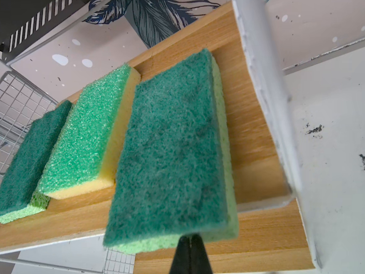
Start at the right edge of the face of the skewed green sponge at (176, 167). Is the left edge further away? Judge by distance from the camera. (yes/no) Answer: Yes
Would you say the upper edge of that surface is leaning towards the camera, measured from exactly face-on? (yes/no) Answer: No
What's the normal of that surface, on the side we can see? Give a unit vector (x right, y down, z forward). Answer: [-0.51, -0.47, -0.72]
